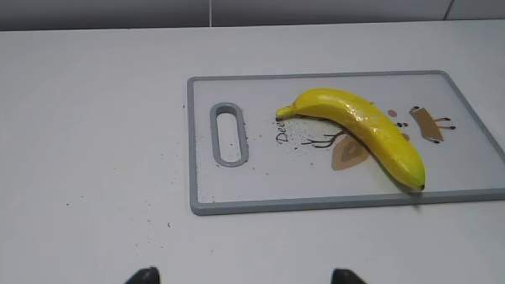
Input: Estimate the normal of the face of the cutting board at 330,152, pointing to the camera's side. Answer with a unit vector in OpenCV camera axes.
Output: x=0.07, y=-0.73, z=-0.68
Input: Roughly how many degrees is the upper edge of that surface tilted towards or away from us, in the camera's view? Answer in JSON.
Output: {"direction": "away", "degrees": 46}
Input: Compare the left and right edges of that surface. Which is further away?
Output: Right.
